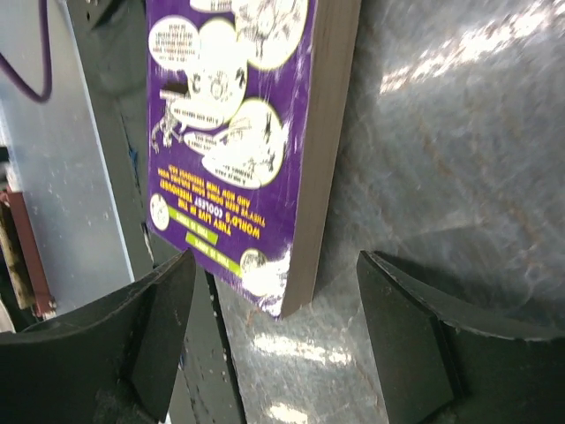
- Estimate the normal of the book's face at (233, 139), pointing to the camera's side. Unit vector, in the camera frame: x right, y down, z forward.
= (-0.68, 0.17, -0.71)
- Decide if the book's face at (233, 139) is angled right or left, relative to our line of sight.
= Left.
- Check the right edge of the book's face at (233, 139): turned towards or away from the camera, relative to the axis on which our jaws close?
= Towards.
